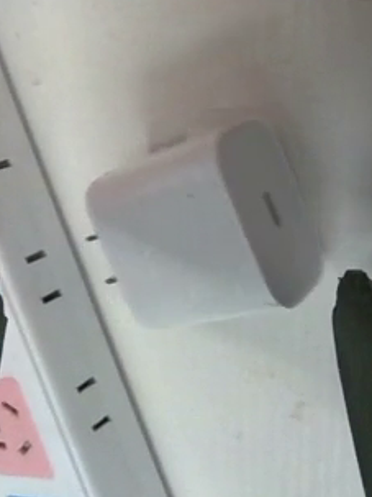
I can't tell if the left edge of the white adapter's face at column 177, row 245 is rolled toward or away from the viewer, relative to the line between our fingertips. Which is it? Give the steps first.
Normal (right, down, forward): x=-0.56, y=0.33, z=-0.76
Line between the fingertips: x=1.00, y=0.00, z=0.01
Result: Away from the viewer
